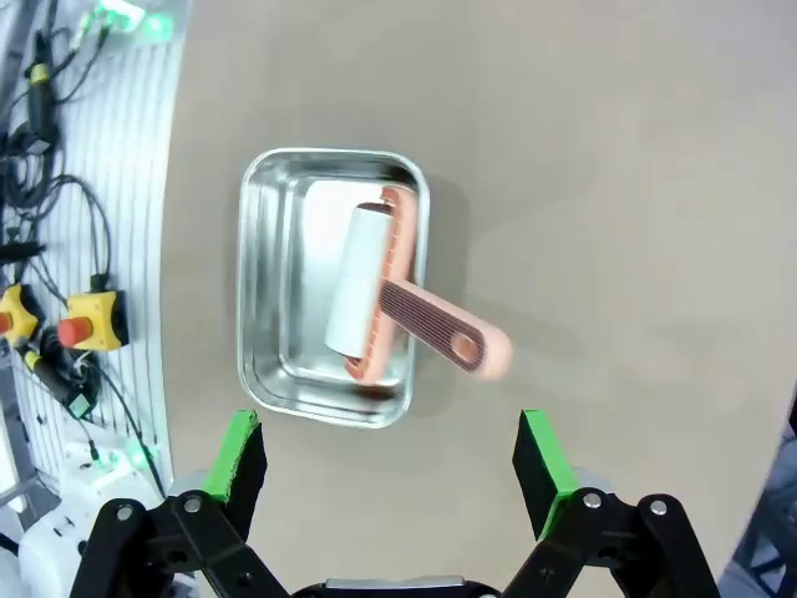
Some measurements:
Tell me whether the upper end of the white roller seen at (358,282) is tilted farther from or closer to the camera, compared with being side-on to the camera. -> closer
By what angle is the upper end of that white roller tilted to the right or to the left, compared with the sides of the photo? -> 12 degrees right
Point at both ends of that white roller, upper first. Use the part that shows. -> (374,210) and (342,355)
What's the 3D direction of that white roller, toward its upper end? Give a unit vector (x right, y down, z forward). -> [0.23, -0.95, -0.22]
